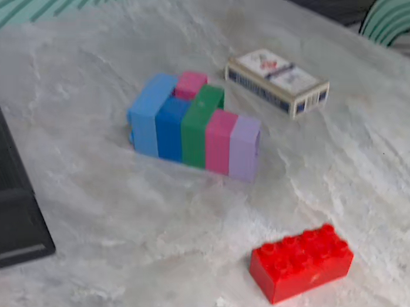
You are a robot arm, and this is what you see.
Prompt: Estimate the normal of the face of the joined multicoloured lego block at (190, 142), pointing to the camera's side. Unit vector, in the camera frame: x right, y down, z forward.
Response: (-0.28, 0.42, -0.86)

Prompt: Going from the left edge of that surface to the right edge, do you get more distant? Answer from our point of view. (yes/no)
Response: no

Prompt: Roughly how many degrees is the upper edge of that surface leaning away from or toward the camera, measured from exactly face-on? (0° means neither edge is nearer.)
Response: 25 degrees toward the camera

